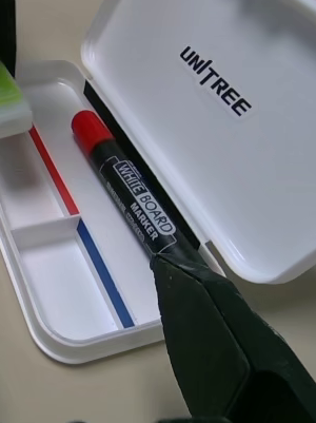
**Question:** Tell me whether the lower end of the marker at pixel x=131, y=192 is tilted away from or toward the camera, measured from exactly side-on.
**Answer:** toward the camera

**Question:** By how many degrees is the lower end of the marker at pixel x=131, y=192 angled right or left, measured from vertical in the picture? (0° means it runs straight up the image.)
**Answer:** 35° right

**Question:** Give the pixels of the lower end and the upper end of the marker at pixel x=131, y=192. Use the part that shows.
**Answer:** x=187, y=273 and x=76, y=114

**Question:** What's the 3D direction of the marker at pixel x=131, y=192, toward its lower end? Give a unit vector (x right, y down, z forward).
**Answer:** x=0.50, y=0.72, z=-0.48

